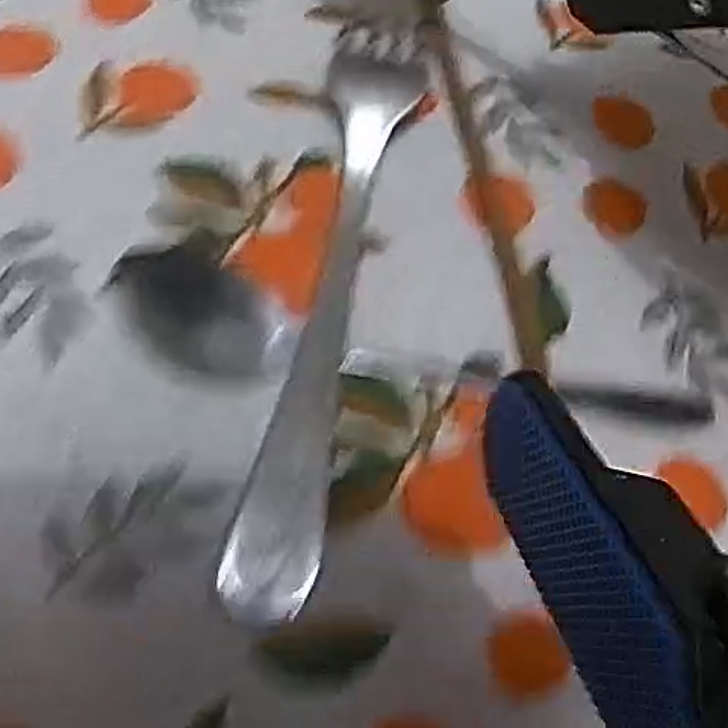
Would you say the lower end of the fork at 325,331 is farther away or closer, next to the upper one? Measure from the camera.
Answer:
closer
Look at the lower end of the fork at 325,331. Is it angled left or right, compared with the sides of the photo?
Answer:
left
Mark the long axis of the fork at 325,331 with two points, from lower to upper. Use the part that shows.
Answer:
251,626 and 384,32
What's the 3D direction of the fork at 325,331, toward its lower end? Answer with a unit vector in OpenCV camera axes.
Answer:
[-0.16, 0.86, -0.48]
